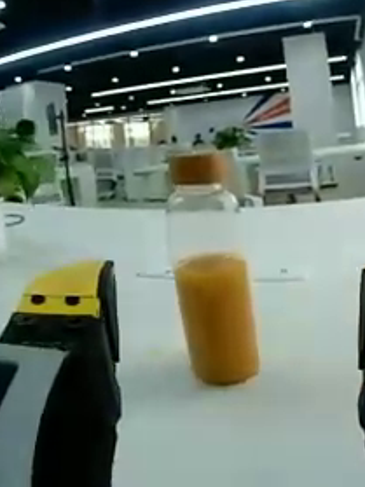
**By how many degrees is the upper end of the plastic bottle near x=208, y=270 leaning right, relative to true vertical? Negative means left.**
-1

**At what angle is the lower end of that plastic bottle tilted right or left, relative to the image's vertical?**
9° right

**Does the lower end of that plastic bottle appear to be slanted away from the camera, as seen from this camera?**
Yes

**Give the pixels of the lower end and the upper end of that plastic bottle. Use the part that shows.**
x=228, y=384 and x=192, y=153

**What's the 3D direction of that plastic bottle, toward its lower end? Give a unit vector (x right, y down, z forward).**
(0.13, 0.97, 0.23)

